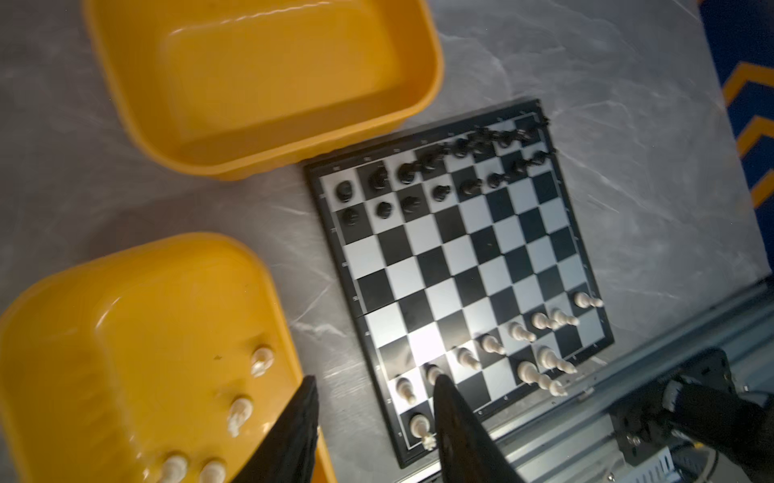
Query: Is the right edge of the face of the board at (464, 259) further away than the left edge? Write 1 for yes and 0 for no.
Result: 1
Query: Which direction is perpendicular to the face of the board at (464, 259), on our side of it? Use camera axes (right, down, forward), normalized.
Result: (0.25, -0.04, -0.97)
